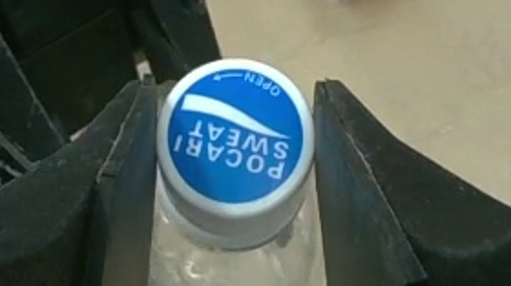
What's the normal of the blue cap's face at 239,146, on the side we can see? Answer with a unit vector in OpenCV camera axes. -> x=0.04, y=-0.17, z=-0.98
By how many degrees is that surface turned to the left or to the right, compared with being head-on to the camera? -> 2 degrees right.
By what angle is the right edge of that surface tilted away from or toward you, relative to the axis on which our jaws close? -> 1 degree away.
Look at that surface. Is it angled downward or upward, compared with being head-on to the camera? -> Up.
